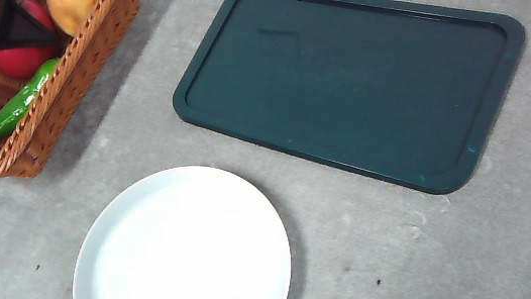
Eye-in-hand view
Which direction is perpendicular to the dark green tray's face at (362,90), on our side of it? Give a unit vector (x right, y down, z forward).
[-0.20, -0.51, -0.84]
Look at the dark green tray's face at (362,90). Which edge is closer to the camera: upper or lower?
the lower edge
